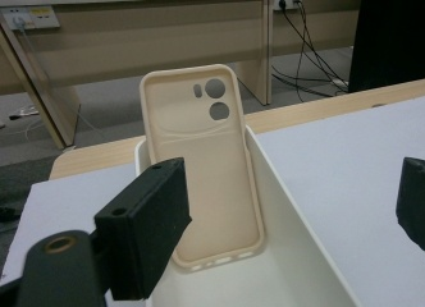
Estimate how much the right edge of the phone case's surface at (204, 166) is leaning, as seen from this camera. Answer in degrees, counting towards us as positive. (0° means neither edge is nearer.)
2

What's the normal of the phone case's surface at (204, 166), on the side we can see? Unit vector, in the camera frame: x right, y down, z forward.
[-0.01, -0.01, -1.00]

